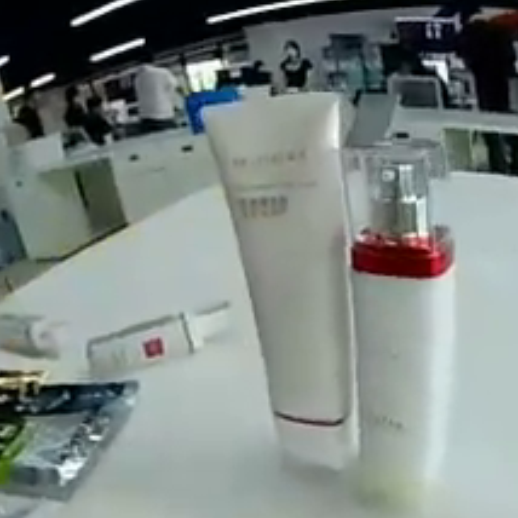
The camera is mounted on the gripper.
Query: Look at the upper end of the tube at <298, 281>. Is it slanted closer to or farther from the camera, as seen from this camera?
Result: Closer to the camera.
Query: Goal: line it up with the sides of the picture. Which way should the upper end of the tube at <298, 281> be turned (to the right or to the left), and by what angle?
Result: Turn it 7° to the right.
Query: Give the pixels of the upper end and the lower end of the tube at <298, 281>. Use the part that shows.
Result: <271, 97> and <314, 469>
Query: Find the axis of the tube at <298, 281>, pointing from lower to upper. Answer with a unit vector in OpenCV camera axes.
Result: (-0.13, -0.96, -0.26)
